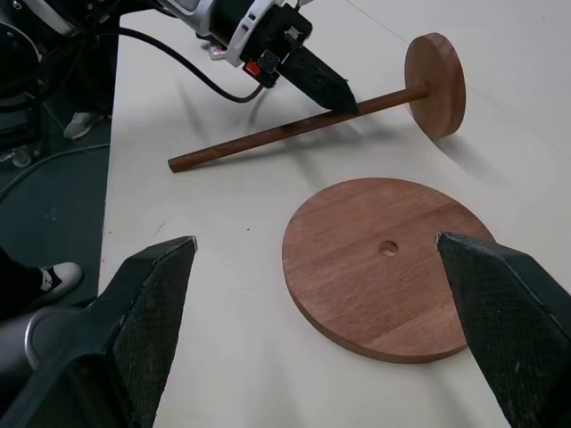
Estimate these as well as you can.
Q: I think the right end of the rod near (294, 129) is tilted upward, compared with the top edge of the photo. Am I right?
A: Yes
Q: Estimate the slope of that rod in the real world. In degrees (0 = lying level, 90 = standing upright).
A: 8°
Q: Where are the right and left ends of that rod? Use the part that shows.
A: (428, 90) and (169, 166)
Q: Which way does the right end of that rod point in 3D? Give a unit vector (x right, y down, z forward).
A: x=0.96, y=-0.28, z=0.01
